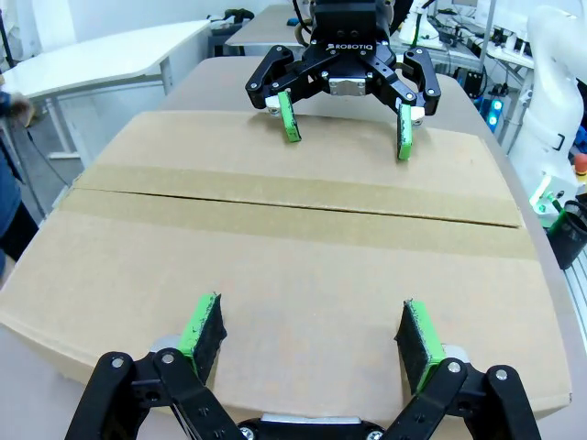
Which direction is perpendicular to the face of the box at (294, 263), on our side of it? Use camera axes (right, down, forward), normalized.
x=0.00, y=-0.73, z=-0.69
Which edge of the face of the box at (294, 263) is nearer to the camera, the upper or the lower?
The lower edge
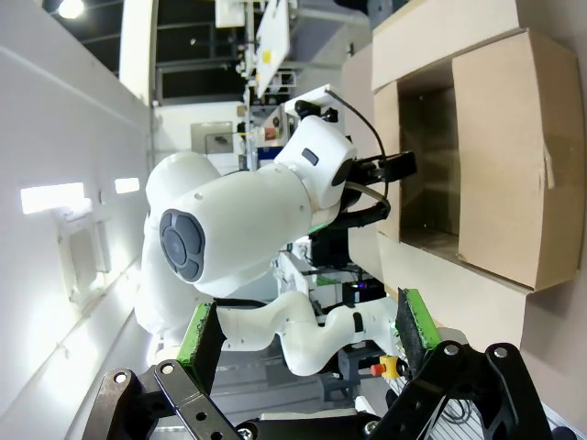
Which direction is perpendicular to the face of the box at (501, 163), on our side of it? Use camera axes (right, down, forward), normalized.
x=-0.97, y=0.08, z=-0.22
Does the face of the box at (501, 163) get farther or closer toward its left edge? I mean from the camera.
Farther
